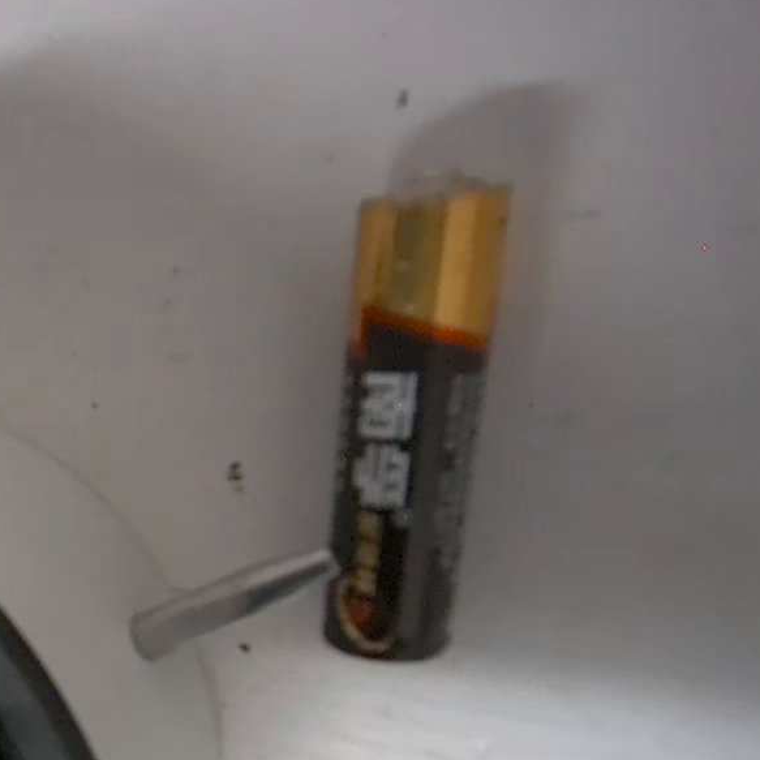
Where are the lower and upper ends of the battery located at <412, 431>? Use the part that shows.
<384, 659> and <443, 178>

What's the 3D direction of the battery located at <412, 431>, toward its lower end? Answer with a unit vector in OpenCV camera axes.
[-0.04, 0.99, 0.10]

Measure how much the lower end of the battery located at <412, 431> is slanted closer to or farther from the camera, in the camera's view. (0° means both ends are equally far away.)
9 degrees farther

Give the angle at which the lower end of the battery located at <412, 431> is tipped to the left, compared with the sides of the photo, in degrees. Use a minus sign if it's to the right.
7

